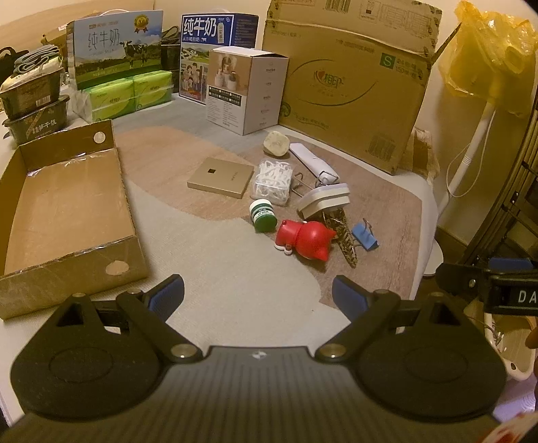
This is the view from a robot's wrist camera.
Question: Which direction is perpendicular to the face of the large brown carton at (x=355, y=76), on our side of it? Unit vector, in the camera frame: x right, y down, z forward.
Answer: (-0.58, 0.47, -0.66)

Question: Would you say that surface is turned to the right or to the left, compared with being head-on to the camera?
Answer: To the left

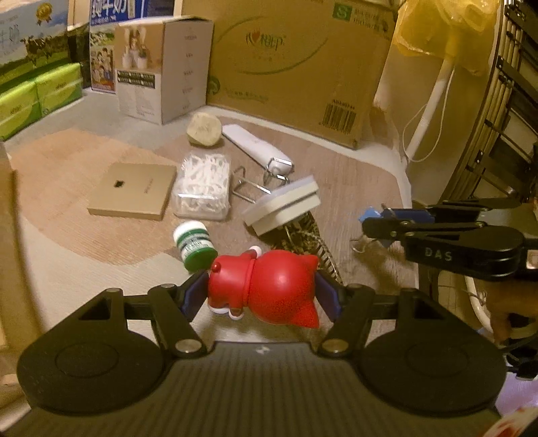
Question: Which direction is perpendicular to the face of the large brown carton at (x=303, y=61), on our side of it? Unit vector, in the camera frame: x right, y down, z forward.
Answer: (-0.34, 0.62, -0.71)

